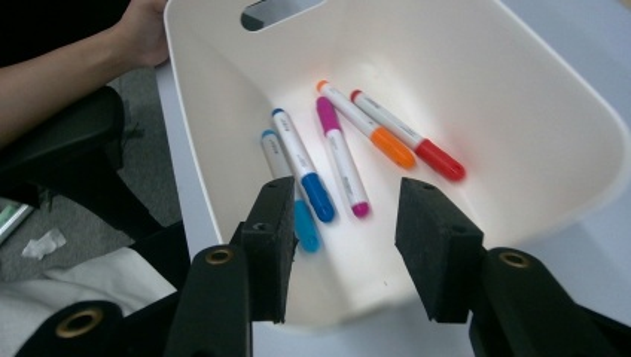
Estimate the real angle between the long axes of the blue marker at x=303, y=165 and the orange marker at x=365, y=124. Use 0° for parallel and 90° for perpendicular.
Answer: 15 degrees.
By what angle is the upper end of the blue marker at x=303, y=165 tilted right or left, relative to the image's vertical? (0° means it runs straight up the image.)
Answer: Left by 25 degrees.
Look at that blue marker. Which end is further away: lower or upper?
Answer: Upper.
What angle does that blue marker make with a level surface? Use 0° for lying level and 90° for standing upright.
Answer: 1 degree.
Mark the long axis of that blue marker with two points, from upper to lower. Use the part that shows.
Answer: x=276, y=109 and x=329, y=221
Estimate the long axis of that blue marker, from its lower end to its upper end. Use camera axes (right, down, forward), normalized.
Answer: [-0.39, -0.80, 0.45]
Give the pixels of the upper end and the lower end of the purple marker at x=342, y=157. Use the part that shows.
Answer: x=320, y=97 and x=364, y=216
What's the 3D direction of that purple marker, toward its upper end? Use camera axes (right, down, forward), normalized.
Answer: [-0.27, -0.87, 0.42]
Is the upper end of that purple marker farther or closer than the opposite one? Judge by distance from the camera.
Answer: Farther.
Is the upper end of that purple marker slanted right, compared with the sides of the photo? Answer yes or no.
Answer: No.
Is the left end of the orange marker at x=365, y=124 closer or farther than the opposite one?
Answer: Farther.
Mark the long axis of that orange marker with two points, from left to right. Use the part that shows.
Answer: x=318, y=83 and x=412, y=166
